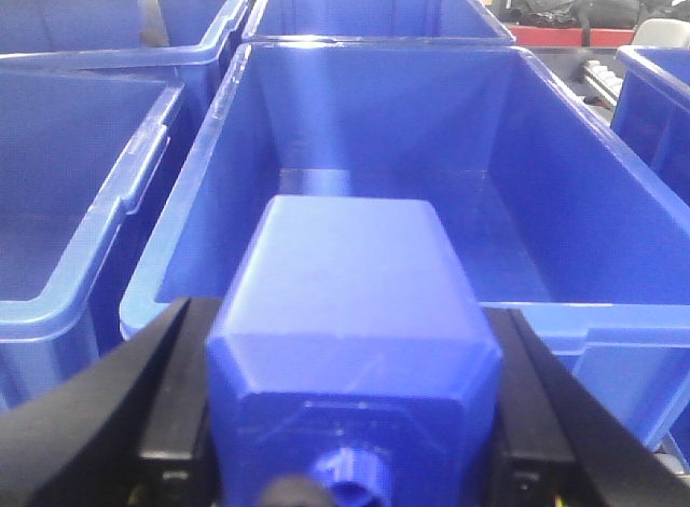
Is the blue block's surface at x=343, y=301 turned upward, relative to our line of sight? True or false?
True.
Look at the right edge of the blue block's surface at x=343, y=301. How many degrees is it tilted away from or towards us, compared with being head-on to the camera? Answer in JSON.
{"direction": "away", "degrees": 1}
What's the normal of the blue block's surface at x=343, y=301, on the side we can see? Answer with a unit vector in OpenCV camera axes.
x=0.01, y=-0.85, z=-0.52
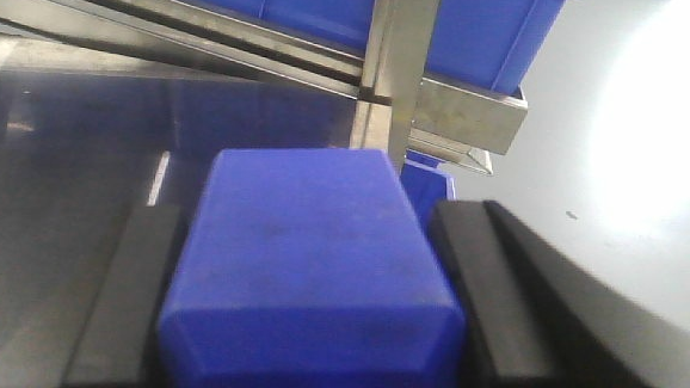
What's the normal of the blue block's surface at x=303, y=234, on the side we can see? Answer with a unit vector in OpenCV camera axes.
x=0.02, y=-0.85, z=-0.52
